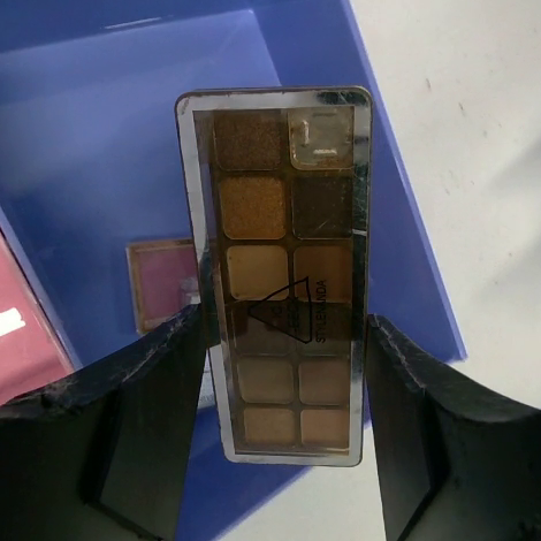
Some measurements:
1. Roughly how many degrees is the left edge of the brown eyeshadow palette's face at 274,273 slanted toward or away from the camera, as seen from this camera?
Away by 7 degrees
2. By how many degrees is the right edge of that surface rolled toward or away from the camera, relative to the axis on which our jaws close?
Toward by 3 degrees
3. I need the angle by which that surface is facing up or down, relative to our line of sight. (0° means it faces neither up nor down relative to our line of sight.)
Down by 24 degrees
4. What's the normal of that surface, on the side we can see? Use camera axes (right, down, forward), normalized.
x=-0.12, y=0.40, z=-0.91
